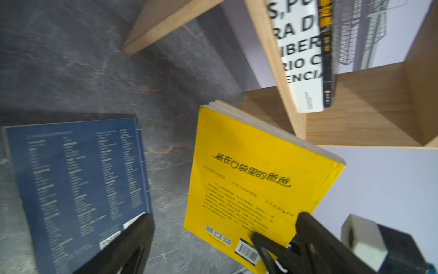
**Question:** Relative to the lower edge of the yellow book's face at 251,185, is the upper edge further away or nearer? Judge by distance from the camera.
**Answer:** nearer

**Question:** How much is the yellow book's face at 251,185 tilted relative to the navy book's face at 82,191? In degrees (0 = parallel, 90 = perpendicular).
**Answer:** 83°

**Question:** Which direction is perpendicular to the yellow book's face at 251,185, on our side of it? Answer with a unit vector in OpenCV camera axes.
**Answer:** (-0.39, 0.41, -0.82)

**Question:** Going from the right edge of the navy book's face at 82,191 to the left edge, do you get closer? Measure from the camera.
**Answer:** yes

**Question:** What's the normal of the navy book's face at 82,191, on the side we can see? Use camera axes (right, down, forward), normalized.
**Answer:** (0.84, 0.00, -0.54)

